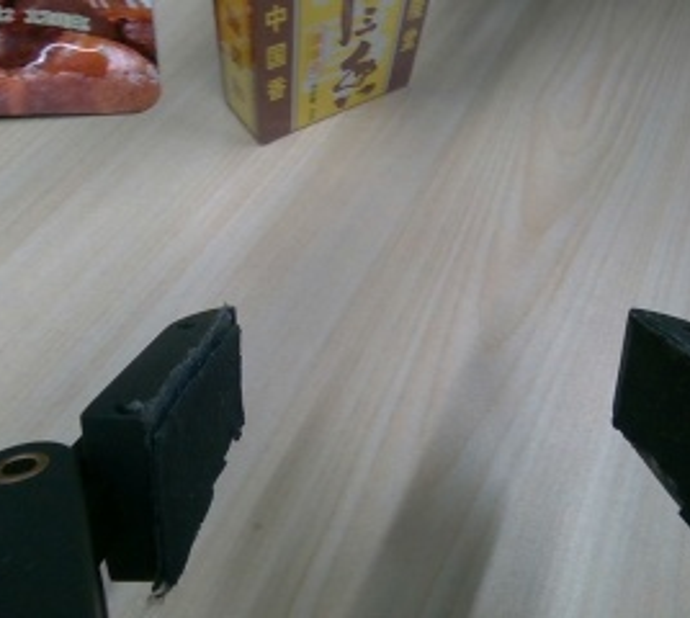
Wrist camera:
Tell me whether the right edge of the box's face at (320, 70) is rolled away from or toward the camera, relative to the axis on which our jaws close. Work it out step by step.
Normal (right, down, forward): x=0.56, y=0.74, z=-0.38
Line between the fingertips: x=1.00, y=0.00, z=-0.06
Result: Away from the camera.
